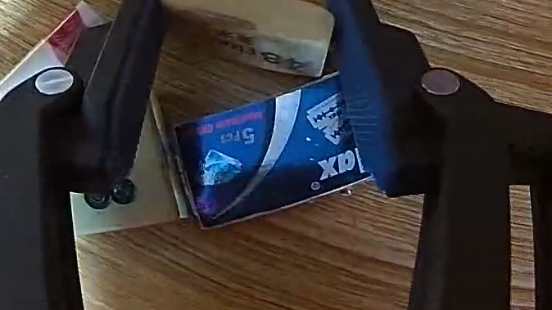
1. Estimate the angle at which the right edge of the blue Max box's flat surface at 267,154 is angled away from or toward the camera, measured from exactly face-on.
2° toward
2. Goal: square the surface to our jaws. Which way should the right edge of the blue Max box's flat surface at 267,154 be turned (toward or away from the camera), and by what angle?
turn it 5° away from the camera
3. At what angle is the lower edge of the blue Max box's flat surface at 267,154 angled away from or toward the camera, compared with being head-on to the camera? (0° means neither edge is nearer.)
3° toward
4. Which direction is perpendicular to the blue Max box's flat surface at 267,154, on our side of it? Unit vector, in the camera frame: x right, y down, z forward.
(-0.03, -0.05, -1.00)
